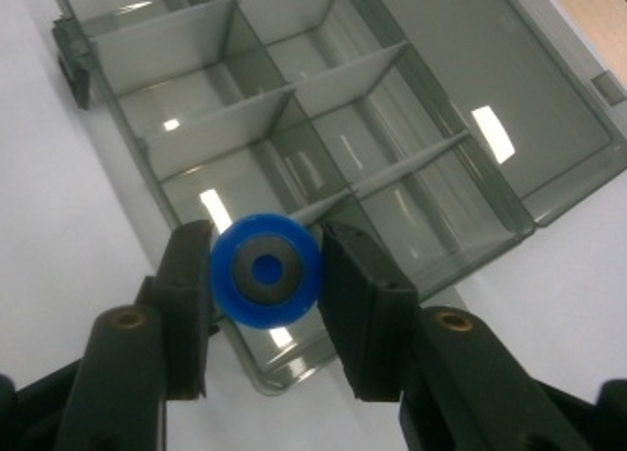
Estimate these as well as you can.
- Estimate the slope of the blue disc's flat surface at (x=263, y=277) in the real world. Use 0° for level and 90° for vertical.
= 21°
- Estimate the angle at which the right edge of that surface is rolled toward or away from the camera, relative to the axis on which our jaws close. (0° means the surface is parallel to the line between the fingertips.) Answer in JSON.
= {"direction": "toward", "degrees": 6}
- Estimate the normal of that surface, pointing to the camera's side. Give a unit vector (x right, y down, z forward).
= [0.10, -0.01, -0.99]
